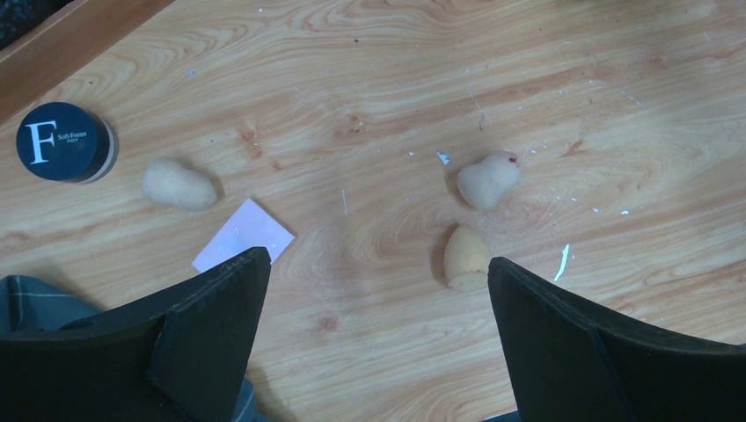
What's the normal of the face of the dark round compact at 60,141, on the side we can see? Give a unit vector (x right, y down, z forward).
(0.02, -0.07, -1.00)
